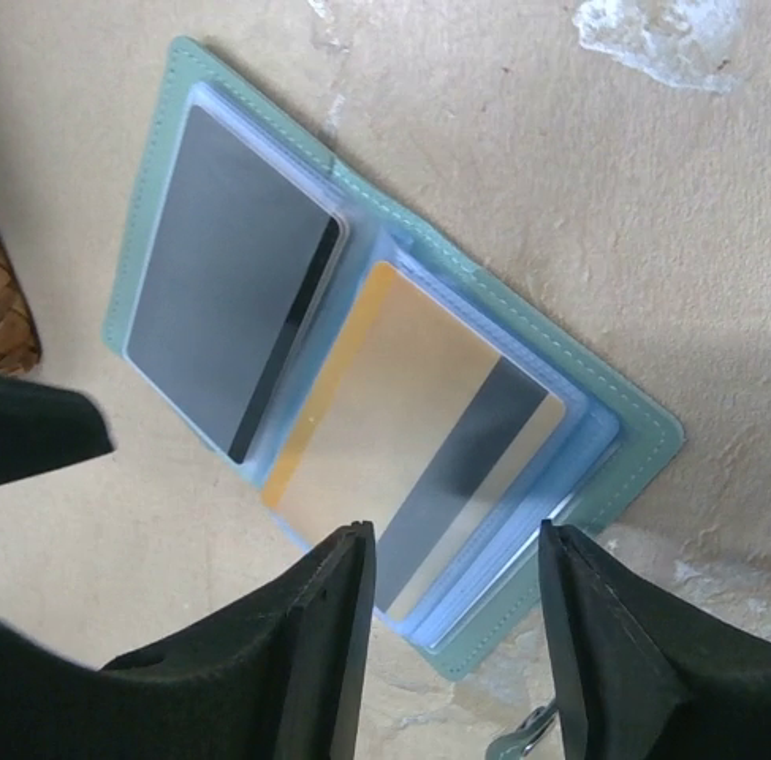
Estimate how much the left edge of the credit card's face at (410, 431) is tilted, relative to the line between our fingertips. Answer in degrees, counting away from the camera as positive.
28
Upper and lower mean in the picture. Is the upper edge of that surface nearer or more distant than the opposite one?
Nearer.
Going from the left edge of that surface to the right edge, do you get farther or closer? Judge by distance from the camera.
Closer.
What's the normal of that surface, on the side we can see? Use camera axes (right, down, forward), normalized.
[-0.56, 0.31, -0.77]
